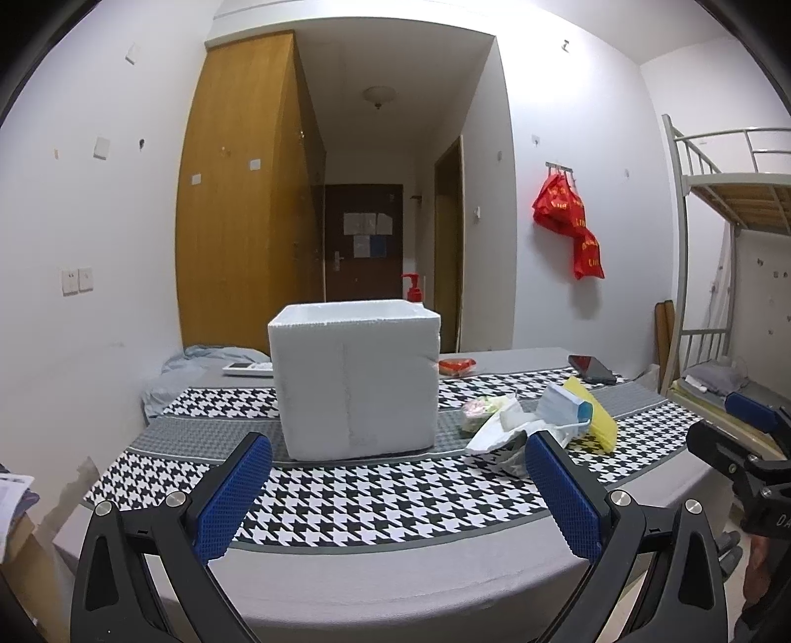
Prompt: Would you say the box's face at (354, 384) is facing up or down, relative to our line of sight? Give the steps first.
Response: Normal (right, down, forward): x=0.24, y=0.18, z=-0.95
Result: Down.

